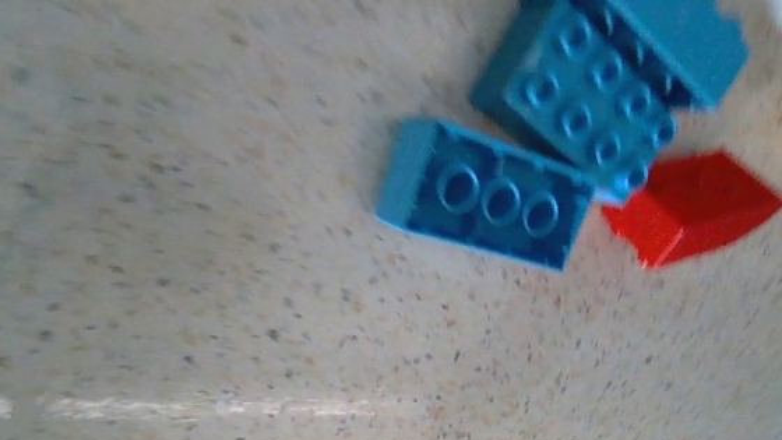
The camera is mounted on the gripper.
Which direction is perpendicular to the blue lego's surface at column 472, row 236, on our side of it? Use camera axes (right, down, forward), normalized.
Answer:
x=0.44, y=0.14, z=-0.89
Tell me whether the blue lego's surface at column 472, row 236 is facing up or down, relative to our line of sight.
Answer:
Down.
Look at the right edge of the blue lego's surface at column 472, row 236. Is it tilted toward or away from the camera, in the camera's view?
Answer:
Away from the camera.
